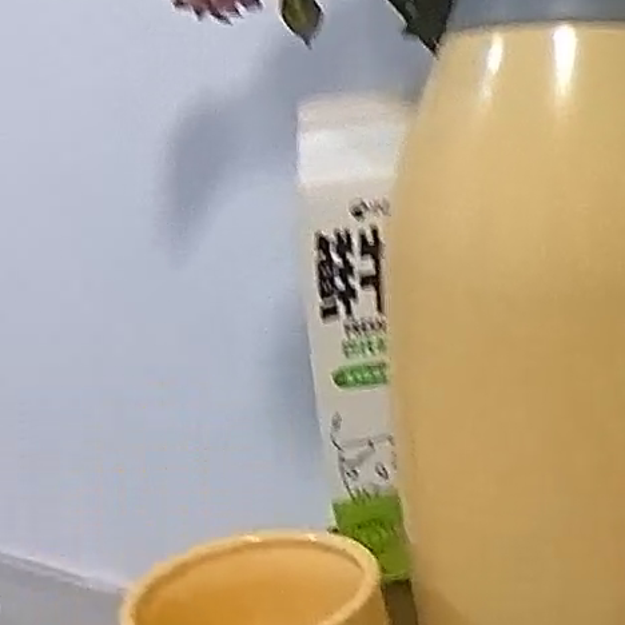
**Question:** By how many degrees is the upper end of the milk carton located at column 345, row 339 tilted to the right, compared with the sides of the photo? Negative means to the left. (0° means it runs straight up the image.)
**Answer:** -3

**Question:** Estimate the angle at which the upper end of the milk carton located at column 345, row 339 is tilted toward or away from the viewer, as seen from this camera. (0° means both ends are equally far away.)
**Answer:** 10 deg toward the viewer

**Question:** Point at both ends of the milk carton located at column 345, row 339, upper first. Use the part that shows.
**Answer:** column 343, row 92 and column 370, row 585

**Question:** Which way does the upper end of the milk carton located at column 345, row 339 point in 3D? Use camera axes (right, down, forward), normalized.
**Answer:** (-0.07, -0.99, -0.14)

